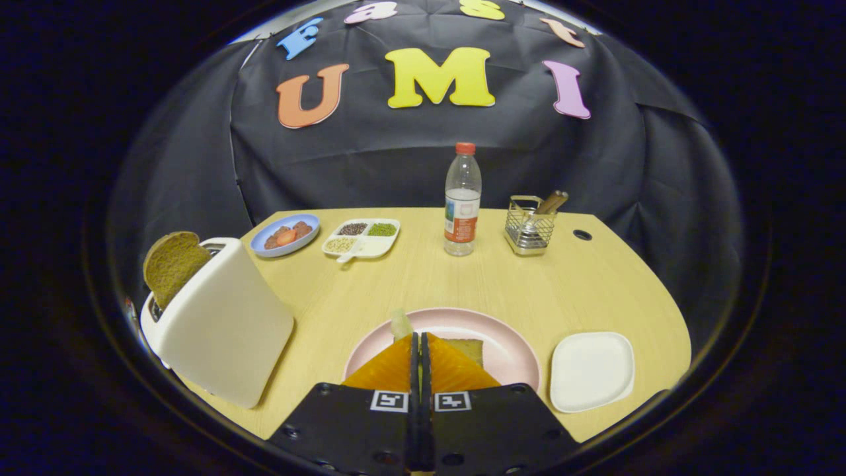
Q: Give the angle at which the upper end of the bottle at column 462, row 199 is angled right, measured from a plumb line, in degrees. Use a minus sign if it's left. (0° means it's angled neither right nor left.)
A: 1
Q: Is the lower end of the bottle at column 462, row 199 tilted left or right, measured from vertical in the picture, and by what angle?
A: Left by 4 degrees.
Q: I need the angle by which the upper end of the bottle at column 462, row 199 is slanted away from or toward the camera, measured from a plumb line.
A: Away by 6 degrees.
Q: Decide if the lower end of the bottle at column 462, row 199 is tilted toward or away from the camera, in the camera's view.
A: Away.
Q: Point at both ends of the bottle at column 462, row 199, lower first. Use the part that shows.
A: column 456, row 255 and column 465, row 142
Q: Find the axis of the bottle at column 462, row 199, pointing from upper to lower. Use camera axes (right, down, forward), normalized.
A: [-0.01, 0.90, 0.44]
